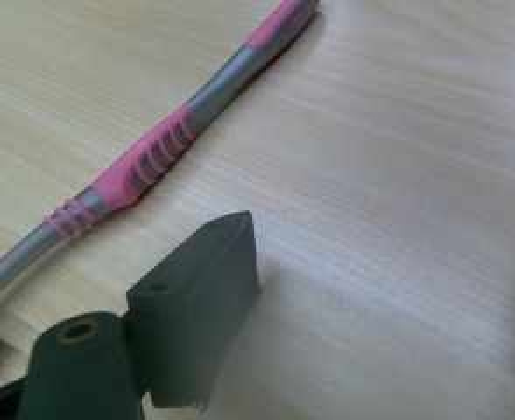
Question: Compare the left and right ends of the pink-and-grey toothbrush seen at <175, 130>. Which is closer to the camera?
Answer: The left end.

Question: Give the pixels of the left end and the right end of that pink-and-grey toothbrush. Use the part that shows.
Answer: <0, 289> and <317, 0>

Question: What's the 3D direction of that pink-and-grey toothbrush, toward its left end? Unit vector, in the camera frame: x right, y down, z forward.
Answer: (-0.63, 0.75, -0.21)

